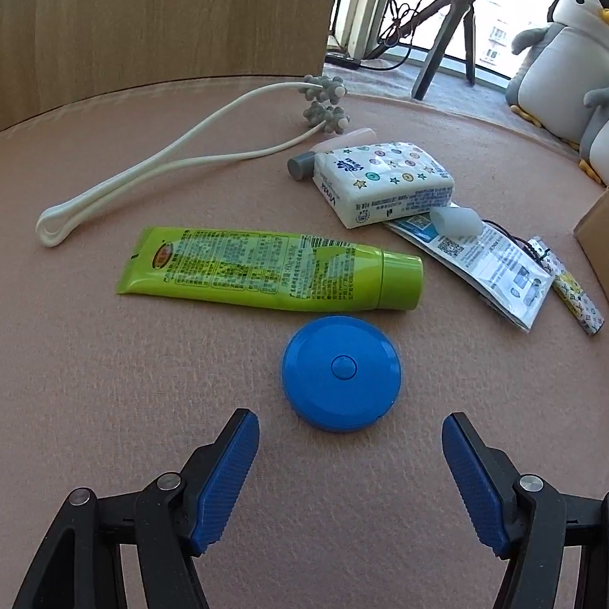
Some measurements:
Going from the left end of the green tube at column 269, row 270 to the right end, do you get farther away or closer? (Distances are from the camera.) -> Closer
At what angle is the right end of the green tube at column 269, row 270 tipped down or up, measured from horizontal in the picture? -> 5° down
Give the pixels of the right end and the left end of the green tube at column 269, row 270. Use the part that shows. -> column 422, row 287 and column 117, row 261
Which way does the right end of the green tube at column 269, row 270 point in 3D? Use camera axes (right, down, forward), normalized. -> (0.99, 0.11, -0.13)
